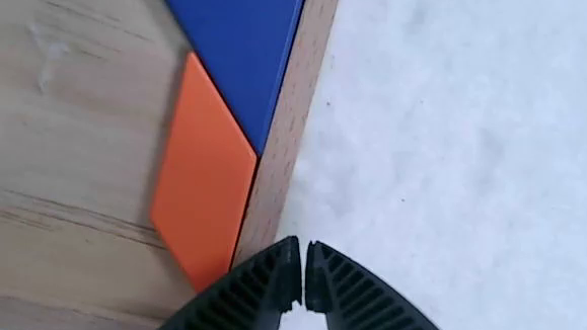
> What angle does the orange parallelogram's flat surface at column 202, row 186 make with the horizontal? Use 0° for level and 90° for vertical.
6 degrees
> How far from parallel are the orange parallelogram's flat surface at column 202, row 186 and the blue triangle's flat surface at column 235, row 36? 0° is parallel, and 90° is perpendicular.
2 degrees
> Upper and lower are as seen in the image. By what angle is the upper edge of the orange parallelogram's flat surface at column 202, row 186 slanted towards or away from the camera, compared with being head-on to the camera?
0 degrees
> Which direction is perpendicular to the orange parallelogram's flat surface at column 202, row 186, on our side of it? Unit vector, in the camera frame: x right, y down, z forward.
[-0.05, -0.05, -1.00]
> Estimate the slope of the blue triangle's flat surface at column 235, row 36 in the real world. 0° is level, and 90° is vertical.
4 degrees
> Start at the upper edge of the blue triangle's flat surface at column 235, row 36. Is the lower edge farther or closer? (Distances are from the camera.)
closer
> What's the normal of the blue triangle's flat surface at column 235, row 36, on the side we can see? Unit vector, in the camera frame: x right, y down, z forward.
[-0.03, -0.08, -1.00]
